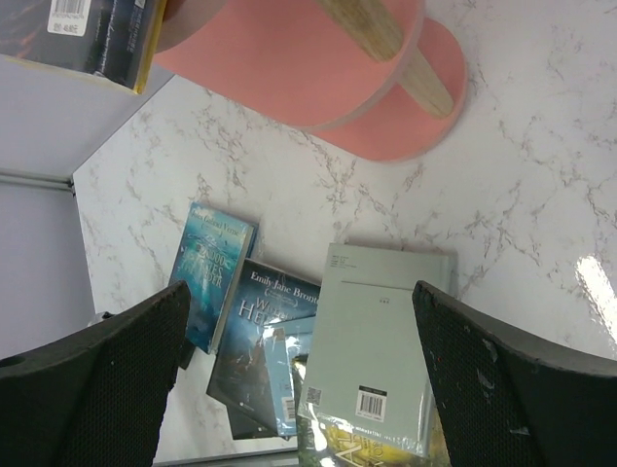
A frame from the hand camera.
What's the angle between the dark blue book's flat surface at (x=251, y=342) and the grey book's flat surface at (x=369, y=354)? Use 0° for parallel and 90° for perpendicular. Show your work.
Normal (right, down, forward): [-0.42, -0.10, -0.90]
Other normal: [-0.42, -0.26, -0.87]
Result: 9 degrees.
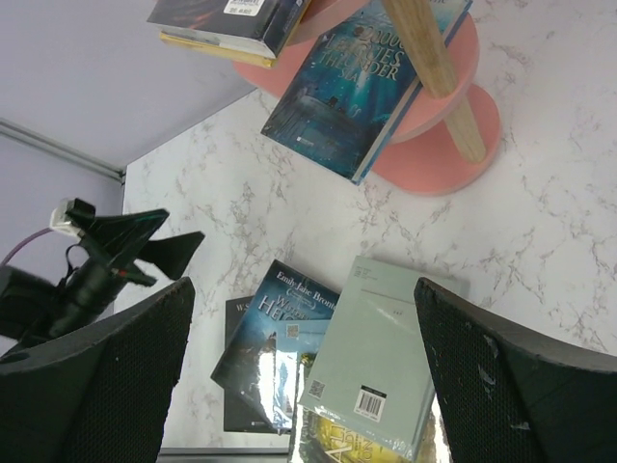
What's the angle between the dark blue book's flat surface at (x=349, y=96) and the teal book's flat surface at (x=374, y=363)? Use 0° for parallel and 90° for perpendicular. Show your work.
Normal (right, down, forward): [-0.52, -0.26, -0.81]
Other normal: [-0.37, -0.46, -0.81]
Result: 14 degrees.
